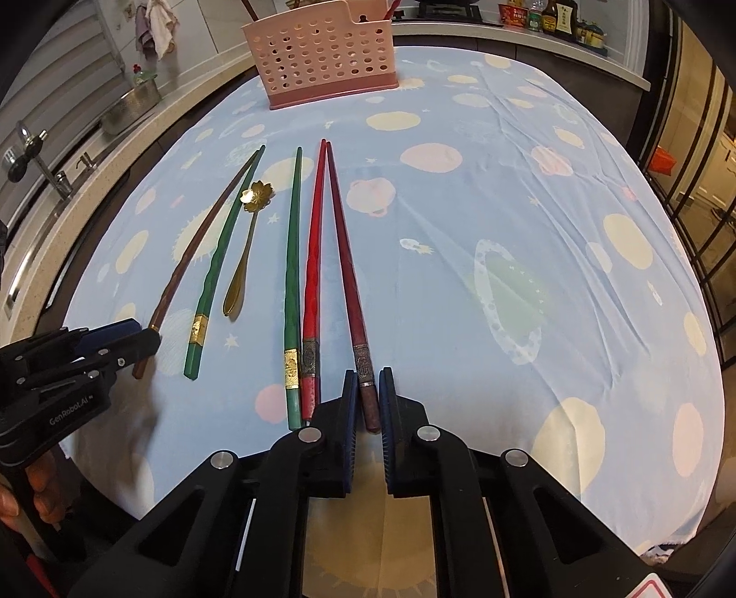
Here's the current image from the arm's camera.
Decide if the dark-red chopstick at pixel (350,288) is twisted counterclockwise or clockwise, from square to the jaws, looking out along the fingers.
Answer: CCW
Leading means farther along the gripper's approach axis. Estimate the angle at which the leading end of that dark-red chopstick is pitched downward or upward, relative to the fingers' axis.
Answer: up by 45 deg
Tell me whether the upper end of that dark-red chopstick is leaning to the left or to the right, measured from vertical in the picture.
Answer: left
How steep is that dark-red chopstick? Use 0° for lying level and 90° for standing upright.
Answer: 1 deg
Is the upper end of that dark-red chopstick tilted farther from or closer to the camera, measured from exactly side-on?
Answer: farther
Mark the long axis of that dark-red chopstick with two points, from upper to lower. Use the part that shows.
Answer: (328,142) and (376,433)
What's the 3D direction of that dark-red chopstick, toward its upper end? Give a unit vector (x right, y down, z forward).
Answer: (-0.17, -0.84, 0.52)
